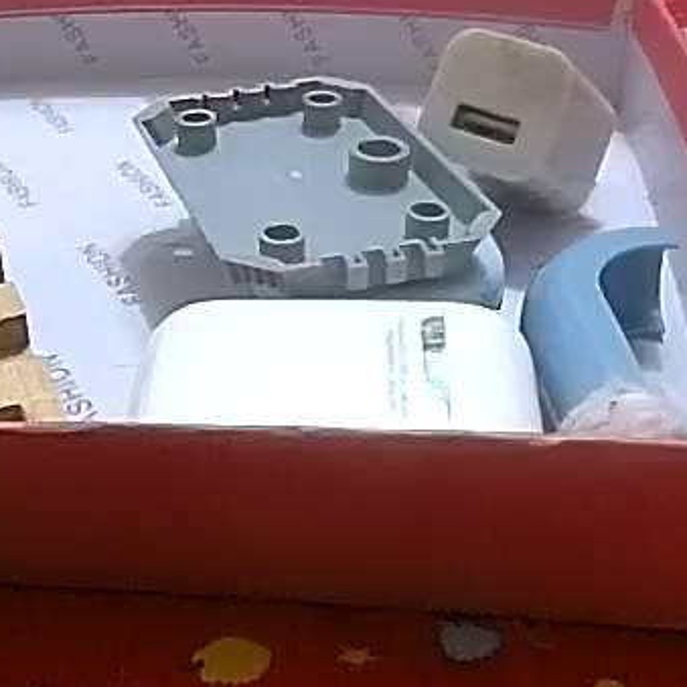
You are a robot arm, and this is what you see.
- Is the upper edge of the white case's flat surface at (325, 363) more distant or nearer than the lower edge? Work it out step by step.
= Normal (right, down, forward): (-0.05, -0.82, -0.58)
Result: more distant
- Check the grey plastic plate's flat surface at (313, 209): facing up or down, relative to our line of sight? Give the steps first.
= Normal (right, down, forward): (0.07, -0.87, -0.49)
Result: up
